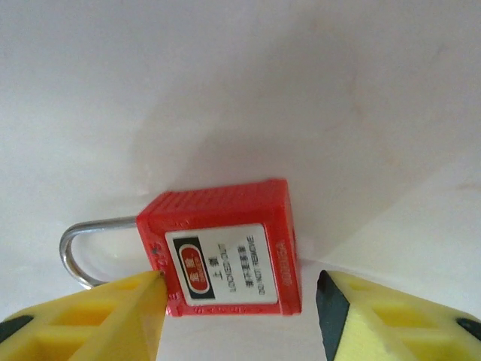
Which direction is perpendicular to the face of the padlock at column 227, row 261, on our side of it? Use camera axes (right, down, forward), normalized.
[-0.12, 0.38, -0.92]

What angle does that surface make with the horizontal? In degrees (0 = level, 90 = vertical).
4°

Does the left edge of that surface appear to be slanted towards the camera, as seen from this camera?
nope

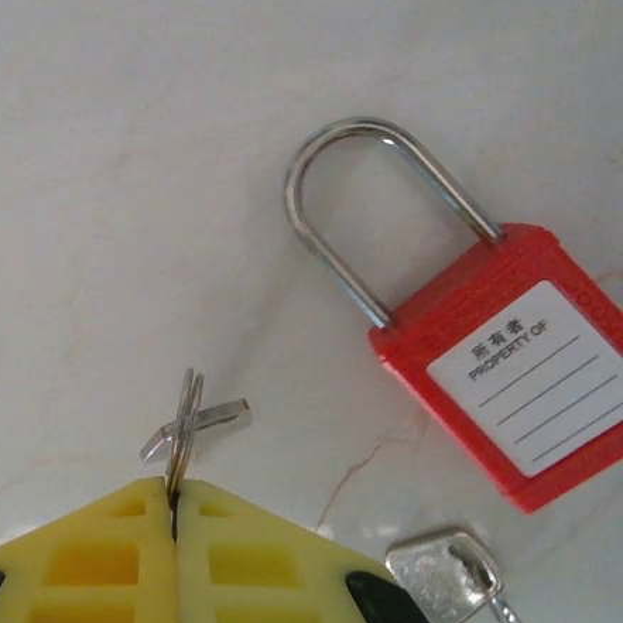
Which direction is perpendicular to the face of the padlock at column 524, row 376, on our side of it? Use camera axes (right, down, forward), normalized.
[0.01, 0.19, -0.98]

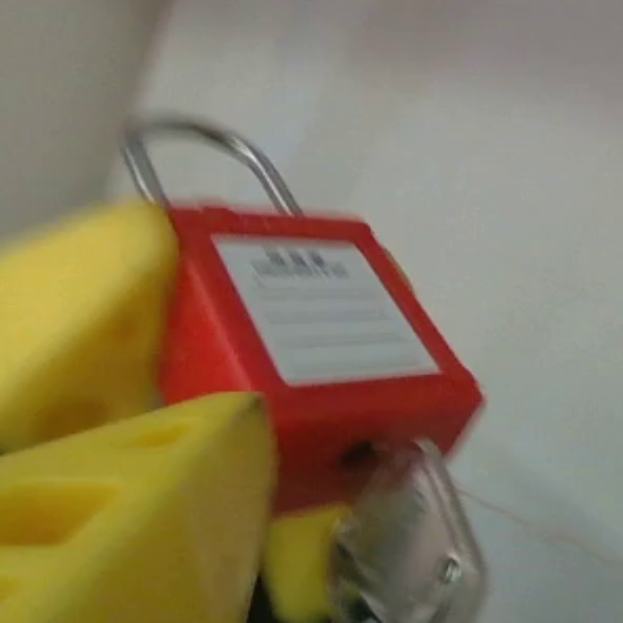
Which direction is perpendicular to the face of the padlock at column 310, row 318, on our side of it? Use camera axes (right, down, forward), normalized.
[0.33, -0.72, -0.61]

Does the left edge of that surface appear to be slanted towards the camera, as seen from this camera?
yep

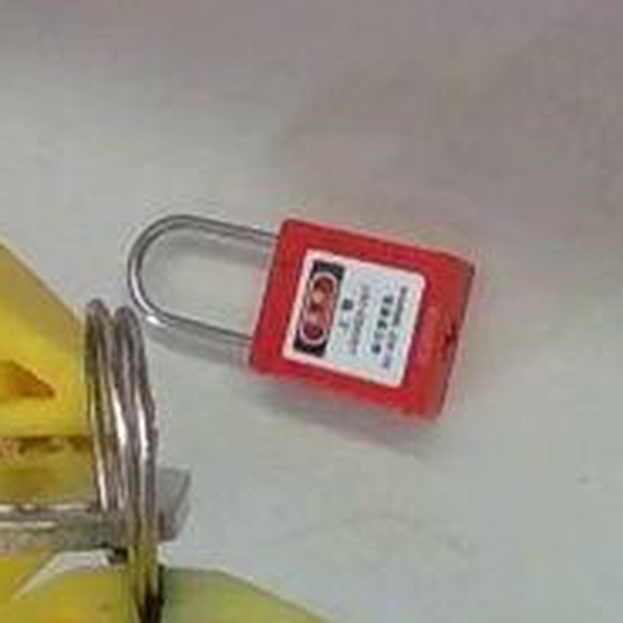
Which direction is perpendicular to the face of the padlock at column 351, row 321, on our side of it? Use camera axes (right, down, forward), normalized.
[-0.29, -0.07, -0.95]

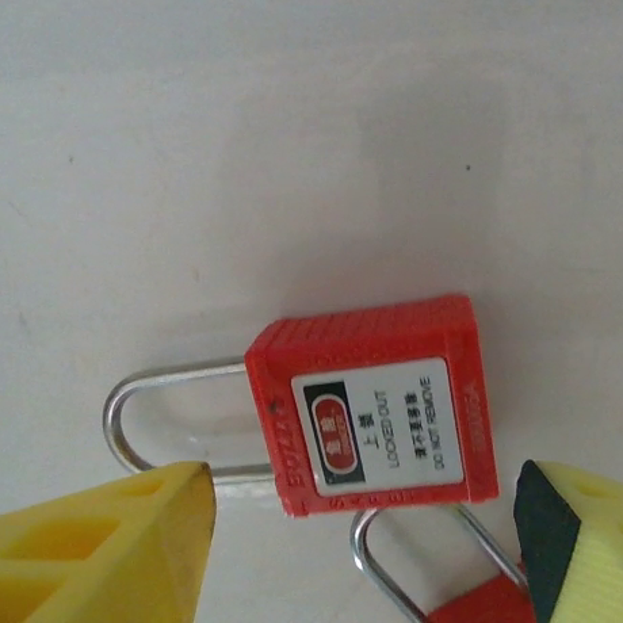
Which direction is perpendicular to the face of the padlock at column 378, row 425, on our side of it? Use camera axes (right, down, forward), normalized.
[-0.19, 0.29, -0.94]

